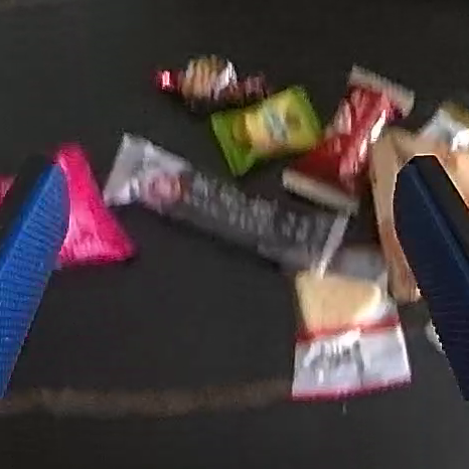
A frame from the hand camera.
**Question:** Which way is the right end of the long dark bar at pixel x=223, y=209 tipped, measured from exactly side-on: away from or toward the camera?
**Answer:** Toward.

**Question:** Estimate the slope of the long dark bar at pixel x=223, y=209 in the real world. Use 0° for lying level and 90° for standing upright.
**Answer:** 0 degrees.

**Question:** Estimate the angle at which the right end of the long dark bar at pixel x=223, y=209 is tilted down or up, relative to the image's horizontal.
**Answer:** 23 degrees down.

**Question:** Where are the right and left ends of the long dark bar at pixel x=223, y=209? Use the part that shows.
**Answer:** x=337, y=254 and x=111, y=159

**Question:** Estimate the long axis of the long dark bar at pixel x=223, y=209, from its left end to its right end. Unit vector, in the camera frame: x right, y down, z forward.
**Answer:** [0.88, 0.39, -0.26]

